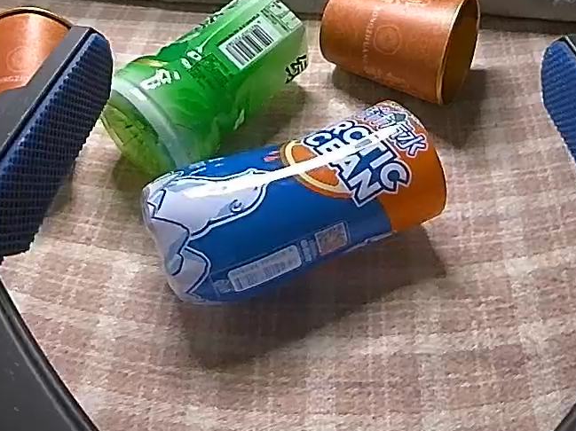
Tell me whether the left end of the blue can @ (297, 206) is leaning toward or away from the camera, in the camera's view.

toward the camera

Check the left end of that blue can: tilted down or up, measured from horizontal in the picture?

down

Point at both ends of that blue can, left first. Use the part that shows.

(158, 257) and (432, 141)

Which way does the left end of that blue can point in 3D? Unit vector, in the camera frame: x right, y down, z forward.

[-0.89, 0.41, -0.21]

